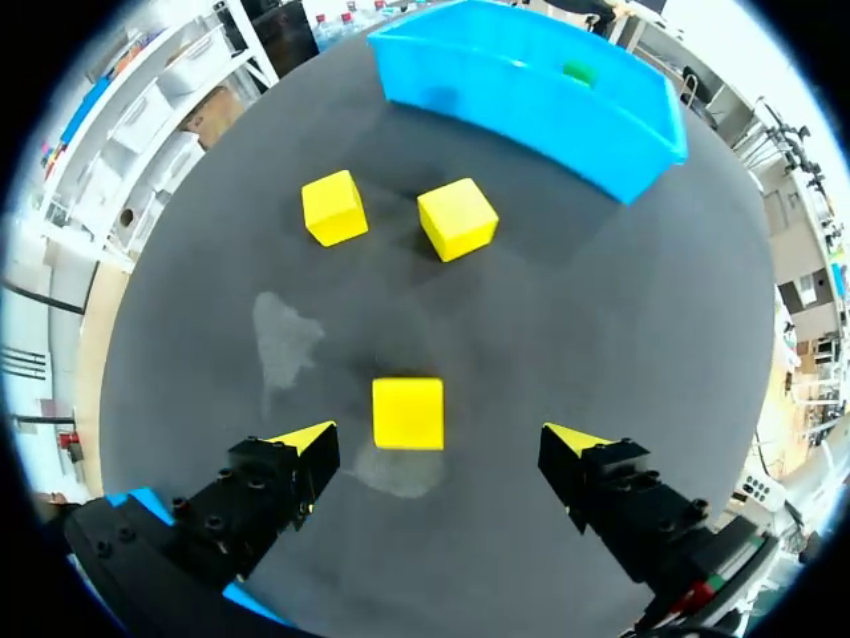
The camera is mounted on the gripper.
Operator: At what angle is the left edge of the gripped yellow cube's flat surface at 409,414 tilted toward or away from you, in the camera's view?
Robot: Away from me by 7 degrees
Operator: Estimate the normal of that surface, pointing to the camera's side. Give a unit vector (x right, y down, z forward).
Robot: [-0.06, -0.21, -0.98]
